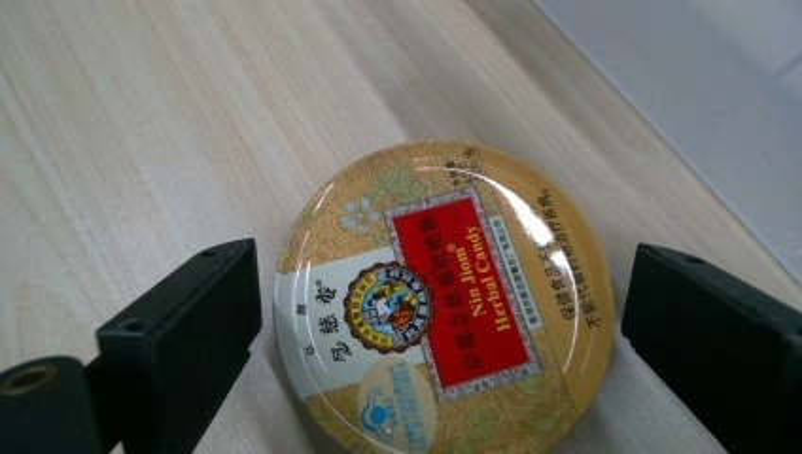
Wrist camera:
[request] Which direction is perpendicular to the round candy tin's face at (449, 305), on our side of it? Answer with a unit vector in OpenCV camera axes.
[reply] (-0.01, -0.29, -0.96)
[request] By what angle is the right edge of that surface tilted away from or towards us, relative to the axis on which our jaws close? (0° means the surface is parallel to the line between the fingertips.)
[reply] towards by 1°
